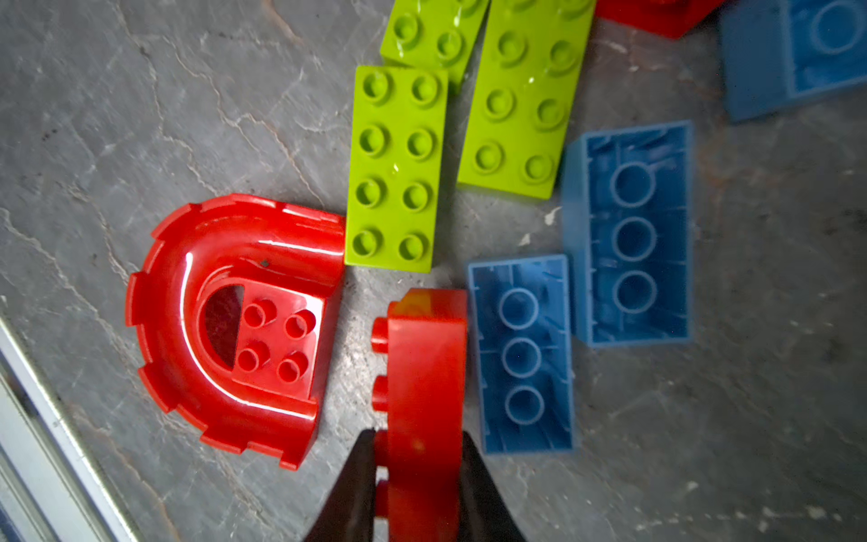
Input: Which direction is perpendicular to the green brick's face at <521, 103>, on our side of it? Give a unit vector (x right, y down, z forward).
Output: [-0.03, 0.11, -0.99]
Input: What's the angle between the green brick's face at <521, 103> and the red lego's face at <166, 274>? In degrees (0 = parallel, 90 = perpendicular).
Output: 2 degrees.
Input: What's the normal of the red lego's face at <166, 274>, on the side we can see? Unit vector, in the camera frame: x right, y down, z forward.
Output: [0.00, 0.14, -0.99]
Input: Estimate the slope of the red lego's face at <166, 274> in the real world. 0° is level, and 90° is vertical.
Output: 3 degrees.
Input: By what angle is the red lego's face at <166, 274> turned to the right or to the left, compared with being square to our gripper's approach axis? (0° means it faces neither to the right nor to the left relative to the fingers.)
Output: Left by 4 degrees.
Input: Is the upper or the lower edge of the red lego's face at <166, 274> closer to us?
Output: Upper.
